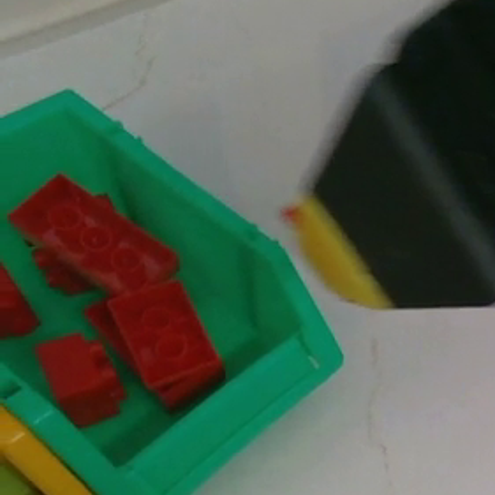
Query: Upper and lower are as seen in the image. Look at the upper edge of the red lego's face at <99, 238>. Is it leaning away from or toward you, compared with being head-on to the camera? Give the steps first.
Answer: Normal (right, down, forward): [-0.06, -0.28, -0.96]
Result: away
